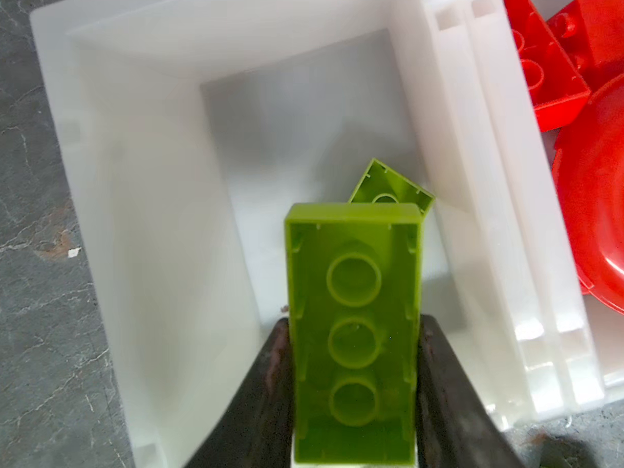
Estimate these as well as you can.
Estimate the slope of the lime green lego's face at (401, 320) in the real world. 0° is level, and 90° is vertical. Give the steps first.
Normal (right, down, forward): (-0.15, 0.33, -0.93)
Up: (-0.19, 0.22, -0.96)
Result: 7 degrees
